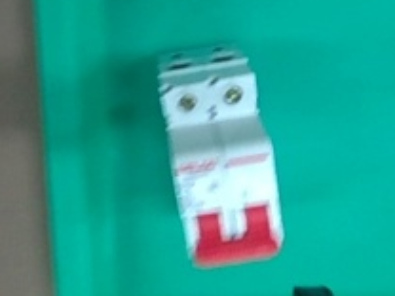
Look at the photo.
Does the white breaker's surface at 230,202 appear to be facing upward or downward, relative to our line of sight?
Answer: down
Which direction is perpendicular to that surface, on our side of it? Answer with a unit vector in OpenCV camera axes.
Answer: (0.06, 0.35, -0.93)
